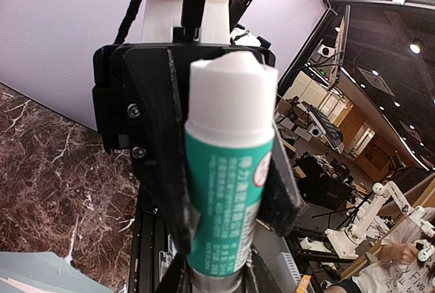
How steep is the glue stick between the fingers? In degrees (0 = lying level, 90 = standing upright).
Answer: 62 degrees
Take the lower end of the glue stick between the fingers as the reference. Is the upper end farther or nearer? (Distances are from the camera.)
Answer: nearer
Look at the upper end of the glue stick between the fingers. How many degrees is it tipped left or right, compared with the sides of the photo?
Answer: 5 degrees right
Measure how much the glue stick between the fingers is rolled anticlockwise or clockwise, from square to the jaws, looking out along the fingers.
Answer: 4 degrees clockwise
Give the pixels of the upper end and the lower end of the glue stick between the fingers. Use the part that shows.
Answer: 236,50 and 213,292
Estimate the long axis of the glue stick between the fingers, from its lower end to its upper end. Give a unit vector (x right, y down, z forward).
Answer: (0.06, -0.92, -0.38)
